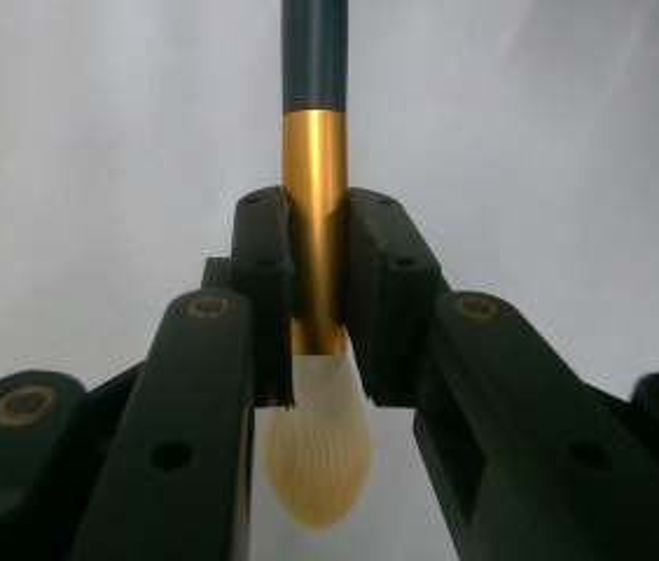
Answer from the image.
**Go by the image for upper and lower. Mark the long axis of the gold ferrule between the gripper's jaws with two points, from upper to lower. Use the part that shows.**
(x=319, y=110) and (x=319, y=354)

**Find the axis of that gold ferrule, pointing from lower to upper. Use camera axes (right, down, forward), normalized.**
(0.00, -1.00, -0.06)

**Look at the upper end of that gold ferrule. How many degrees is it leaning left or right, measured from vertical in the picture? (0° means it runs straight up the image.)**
0 degrees

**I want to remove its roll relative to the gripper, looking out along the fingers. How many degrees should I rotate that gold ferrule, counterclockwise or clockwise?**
0 degrees

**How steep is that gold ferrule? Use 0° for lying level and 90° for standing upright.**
5 degrees

